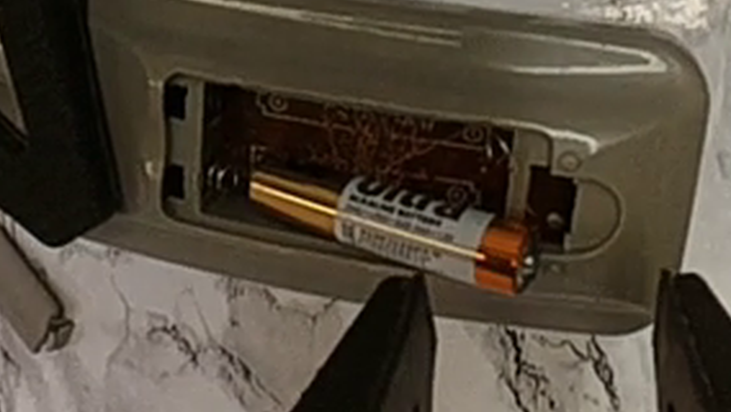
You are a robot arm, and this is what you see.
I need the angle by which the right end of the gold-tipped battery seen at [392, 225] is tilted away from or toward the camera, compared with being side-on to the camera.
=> toward by 17°
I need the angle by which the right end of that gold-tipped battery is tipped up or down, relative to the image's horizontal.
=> down by 15°
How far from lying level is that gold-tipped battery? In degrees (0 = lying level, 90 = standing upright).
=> 3°
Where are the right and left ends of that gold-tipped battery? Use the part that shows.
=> [537, 260] and [249, 182]
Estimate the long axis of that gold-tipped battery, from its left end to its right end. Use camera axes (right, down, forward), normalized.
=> x=0.92, y=0.25, z=-0.31
